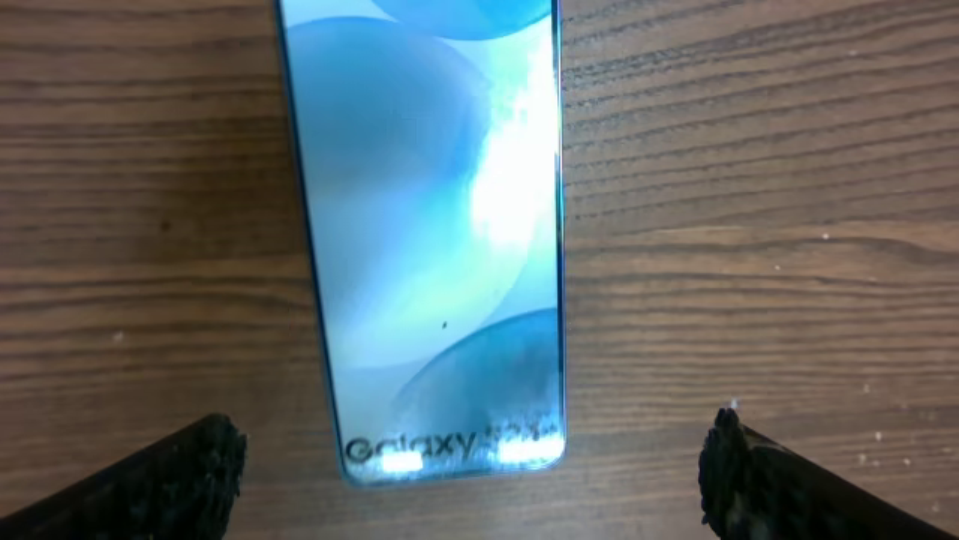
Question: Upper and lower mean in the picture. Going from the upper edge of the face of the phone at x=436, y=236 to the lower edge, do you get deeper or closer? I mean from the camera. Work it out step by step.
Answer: Normal (right, down, forward): [0.11, 0.23, -0.97]
Result: Deeper.

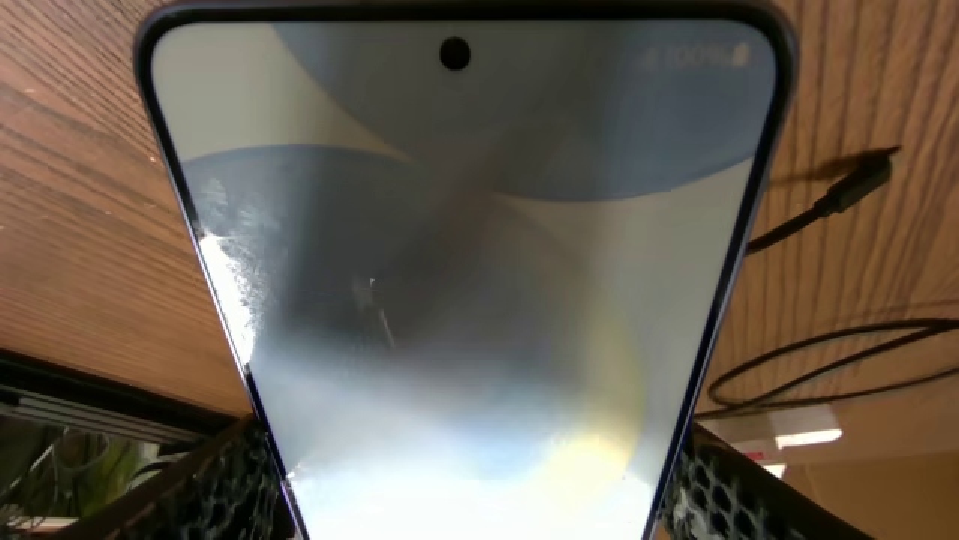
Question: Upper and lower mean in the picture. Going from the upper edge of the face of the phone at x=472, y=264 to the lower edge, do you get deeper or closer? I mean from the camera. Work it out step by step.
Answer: Normal (right, down, forward): [-0.05, 0.48, -0.88]
Result: Deeper.

